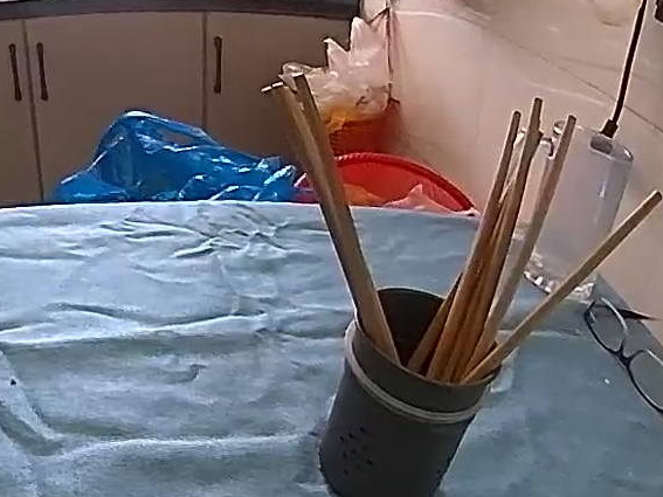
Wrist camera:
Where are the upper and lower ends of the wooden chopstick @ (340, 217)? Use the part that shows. (286, 73) and (383, 366)
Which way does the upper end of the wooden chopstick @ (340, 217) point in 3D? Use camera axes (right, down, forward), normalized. x=-0.27, y=-0.89, z=-0.38
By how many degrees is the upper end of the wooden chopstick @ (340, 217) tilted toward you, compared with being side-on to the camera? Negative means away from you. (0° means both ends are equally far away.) 21
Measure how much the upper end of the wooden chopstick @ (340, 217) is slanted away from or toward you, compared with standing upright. 1° away
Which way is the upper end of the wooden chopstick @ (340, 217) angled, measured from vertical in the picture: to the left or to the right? left
